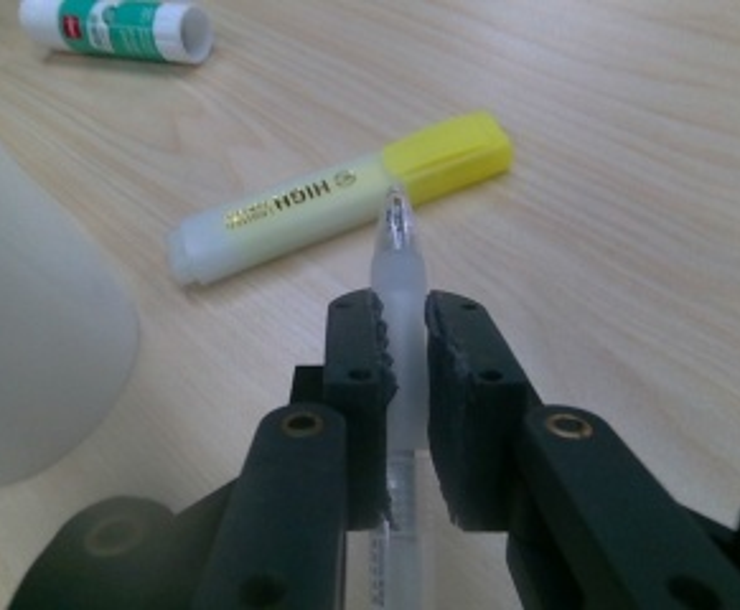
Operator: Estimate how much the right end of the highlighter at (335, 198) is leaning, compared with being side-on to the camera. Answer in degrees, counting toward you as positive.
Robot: -6
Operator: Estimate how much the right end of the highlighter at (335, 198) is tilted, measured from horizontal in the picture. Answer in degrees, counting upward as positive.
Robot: 22
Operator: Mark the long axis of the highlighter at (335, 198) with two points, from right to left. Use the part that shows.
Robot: (505, 131) and (168, 264)
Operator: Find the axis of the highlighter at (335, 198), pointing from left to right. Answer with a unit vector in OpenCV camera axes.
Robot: (0.92, -0.38, 0.09)
